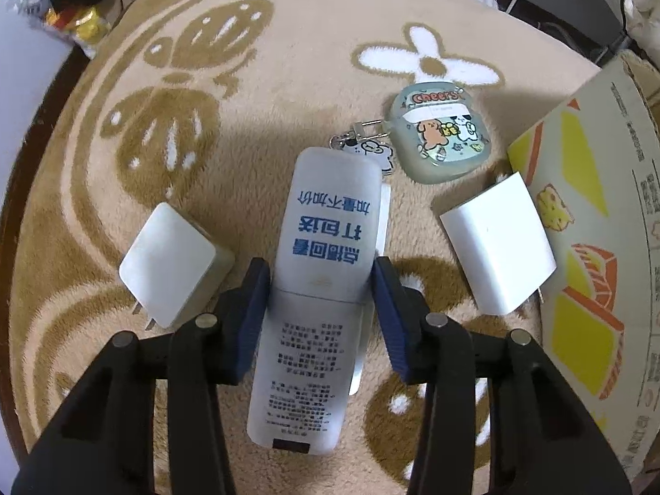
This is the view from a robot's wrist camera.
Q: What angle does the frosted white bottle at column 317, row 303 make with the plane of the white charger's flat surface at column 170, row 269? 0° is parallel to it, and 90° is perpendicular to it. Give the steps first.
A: Ends: upper column 336, row 148; lower column 296, row 453
Axis, lower to upper (right, down, forward): [0.12, -0.99, 0.11]
Other normal: [-0.08, -0.14, -0.99]
Result: 1 degree
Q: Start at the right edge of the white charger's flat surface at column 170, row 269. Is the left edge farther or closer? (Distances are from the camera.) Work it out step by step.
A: Normal (right, down, forward): [-0.08, -0.14, -0.99]
Result: farther
